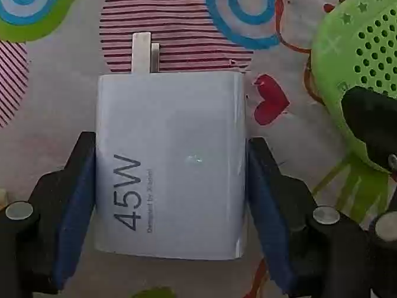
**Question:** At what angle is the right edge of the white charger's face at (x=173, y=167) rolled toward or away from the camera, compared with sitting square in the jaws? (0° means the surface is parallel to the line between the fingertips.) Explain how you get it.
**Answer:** Normal (right, down, forward): (-0.09, 0.01, -1.00)
Line between the fingertips: (1.00, -0.01, 0.09)
Result: 11 deg toward

